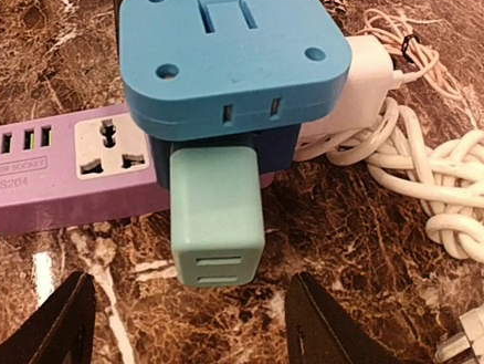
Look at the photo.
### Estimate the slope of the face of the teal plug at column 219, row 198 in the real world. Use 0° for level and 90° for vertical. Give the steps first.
Normal (right, down, forward): [0.10, -0.38, -0.92]
Up: [0.10, -0.49, -0.87]
Result: 7°

